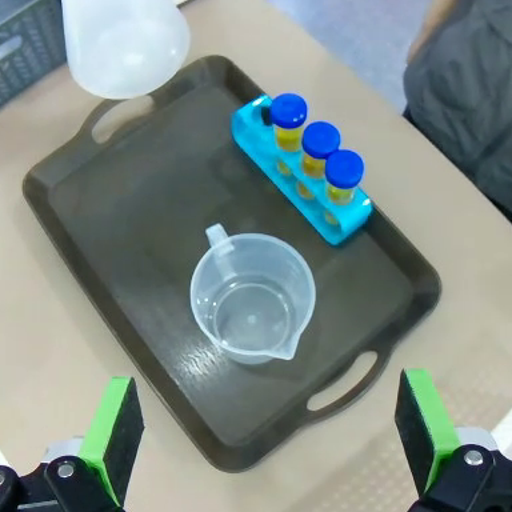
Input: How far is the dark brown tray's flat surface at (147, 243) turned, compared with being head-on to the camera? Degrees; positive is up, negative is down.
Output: 21
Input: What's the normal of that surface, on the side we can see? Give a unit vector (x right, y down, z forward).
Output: x=0.01, y=-0.32, z=-0.95
